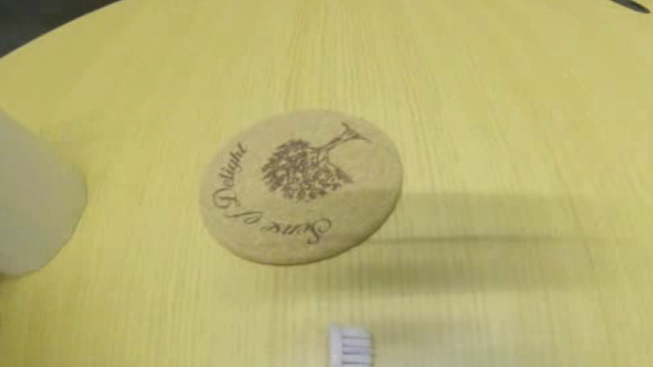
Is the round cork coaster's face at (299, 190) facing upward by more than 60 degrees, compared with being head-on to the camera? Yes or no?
No.
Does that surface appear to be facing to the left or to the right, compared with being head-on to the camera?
To the left.
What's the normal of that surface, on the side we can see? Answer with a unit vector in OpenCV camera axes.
[-0.14, -0.60, -0.79]
